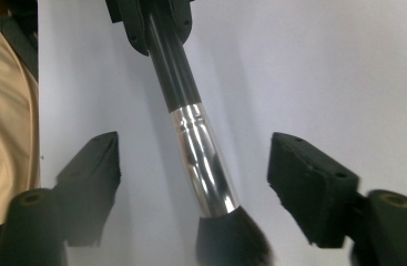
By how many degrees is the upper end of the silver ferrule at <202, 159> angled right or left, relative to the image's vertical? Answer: Left by 18°.
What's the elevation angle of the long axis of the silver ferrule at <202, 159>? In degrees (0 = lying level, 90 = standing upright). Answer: 2°.
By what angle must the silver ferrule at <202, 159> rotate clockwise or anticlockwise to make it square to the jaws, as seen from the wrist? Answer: Turn it clockwise by 19°.
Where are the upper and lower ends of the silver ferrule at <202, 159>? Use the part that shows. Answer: <185, 106> and <220, 215>
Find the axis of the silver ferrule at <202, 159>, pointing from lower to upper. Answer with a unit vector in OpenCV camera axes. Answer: x=-0.31, y=-0.94, z=0.13
